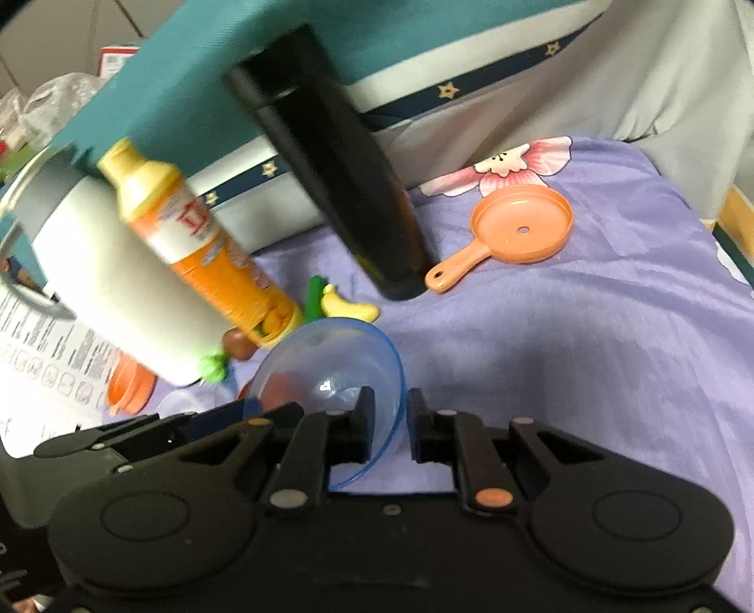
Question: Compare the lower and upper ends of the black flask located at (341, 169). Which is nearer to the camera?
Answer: the upper end

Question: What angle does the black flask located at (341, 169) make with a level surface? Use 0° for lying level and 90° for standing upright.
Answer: 86 deg

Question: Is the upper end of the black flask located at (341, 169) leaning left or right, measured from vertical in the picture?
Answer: left

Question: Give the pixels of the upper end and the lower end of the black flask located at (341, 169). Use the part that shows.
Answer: (263, 47) and (417, 295)

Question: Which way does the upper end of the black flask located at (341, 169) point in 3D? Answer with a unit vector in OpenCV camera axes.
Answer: x=-0.44, y=-0.59, z=-0.68

